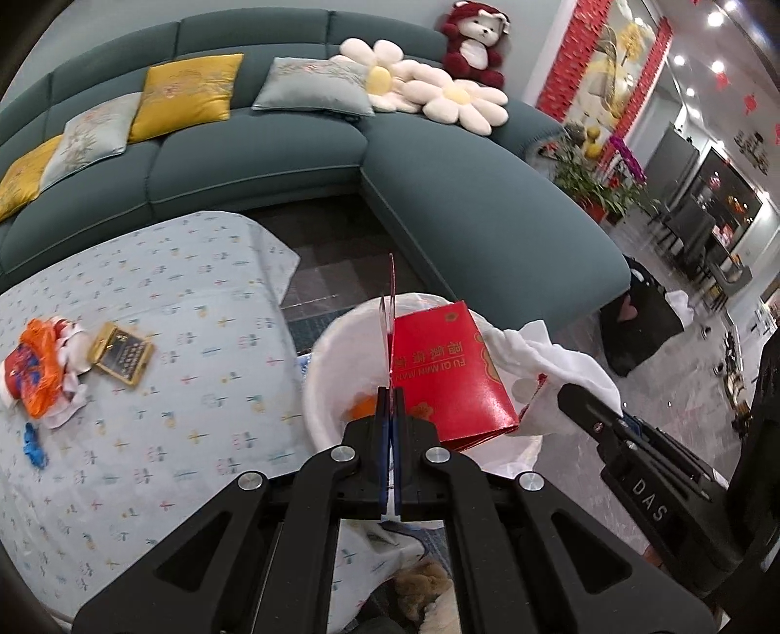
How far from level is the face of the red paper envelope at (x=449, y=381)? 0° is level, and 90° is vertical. 26°.
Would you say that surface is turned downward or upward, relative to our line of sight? Upward.
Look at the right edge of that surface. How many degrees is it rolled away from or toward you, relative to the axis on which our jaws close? Toward me by 14°.
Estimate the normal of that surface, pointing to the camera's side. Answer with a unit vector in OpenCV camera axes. (-0.23, -0.67, -0.70)
